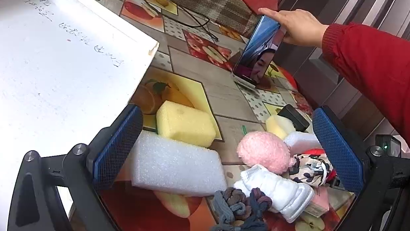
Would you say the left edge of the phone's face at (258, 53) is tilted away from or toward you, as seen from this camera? toward
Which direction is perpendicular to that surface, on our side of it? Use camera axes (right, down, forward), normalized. (0.17, 0.39, -0.91)
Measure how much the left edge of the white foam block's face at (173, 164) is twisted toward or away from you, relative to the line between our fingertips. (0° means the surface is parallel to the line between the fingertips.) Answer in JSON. {"direction": "toward", "degrees": 35}
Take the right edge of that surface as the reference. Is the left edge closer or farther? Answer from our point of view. closer
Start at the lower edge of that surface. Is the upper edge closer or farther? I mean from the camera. farther
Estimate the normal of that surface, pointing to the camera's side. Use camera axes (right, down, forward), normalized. (0.53, -0.57, -0.63)
